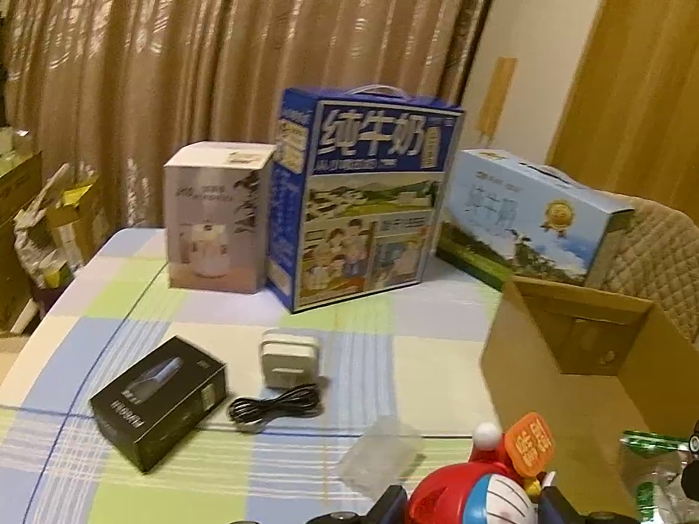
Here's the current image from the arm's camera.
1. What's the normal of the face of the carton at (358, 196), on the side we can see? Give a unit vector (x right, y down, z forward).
[0.52, 0.43, -0.74]
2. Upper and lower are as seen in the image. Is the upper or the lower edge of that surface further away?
lower
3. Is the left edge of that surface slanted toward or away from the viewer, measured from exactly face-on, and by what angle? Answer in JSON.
{"direction": "toward", "degrees": 33}
